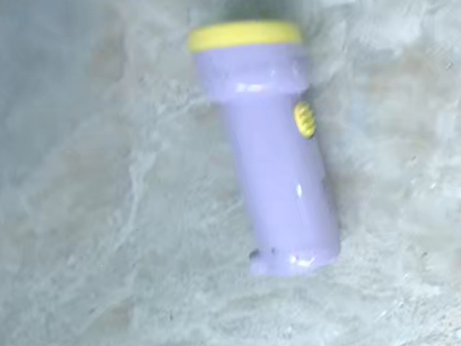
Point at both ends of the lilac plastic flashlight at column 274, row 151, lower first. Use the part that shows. column 308, row 272 and column 237, row 22
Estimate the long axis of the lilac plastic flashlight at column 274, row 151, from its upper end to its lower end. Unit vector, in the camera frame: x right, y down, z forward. (0.25, 0.97, 0.08)
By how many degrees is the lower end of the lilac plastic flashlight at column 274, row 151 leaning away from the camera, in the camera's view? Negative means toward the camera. 4
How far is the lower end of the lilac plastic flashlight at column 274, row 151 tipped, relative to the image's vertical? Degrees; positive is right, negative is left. 16
